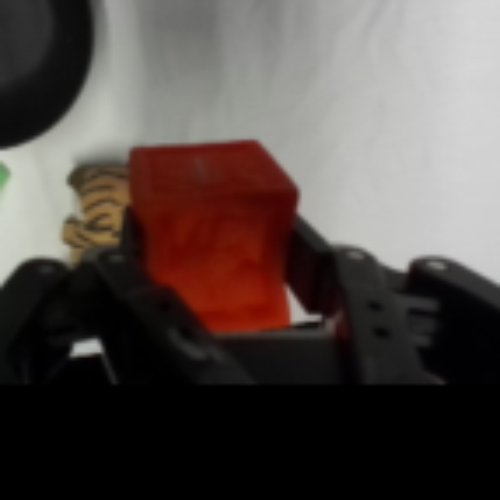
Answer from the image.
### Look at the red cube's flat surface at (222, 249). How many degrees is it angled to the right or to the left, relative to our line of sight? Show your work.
Normal (right, down, forward): [0.28, 0.45, -0.85]
Result: 15° right

